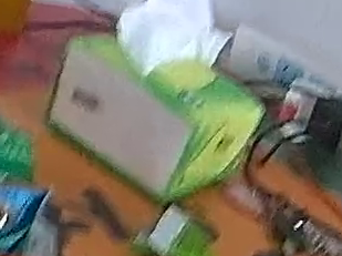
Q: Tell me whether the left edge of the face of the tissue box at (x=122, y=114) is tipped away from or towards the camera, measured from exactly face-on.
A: away from the camera
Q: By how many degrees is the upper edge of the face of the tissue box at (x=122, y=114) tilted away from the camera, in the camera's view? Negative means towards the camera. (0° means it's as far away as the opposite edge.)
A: -7
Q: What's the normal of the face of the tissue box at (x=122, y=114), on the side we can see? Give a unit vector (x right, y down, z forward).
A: x=-0.40, y=0.11, z=-0.91
